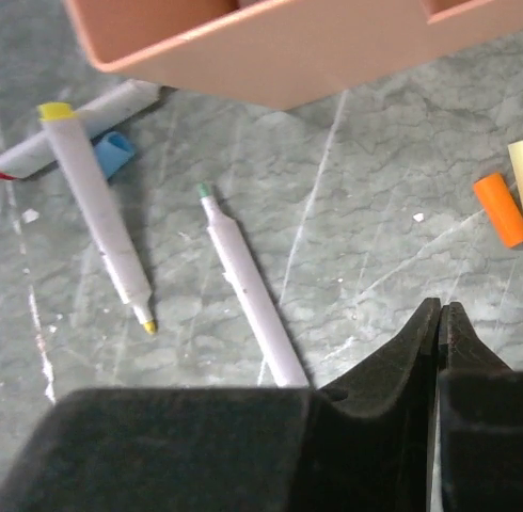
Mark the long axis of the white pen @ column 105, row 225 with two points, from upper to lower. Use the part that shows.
column 52, row 102 and column 152, row 333
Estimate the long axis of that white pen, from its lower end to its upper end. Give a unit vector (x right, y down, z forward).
[-0.27, -0.93, -0.26]
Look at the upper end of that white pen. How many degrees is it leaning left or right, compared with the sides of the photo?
Left by 23°
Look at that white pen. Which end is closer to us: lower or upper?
Upper
